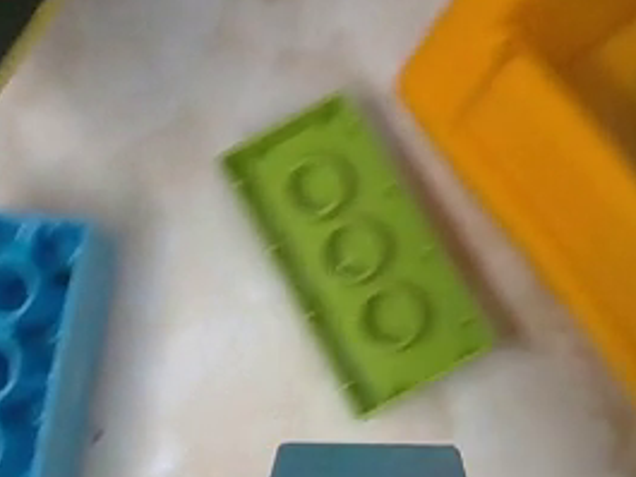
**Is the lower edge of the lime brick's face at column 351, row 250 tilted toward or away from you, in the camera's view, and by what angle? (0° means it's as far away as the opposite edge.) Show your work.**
Normal (right, down, forward): (-0.10, -0.23, -0.97)
Result: 13° toward

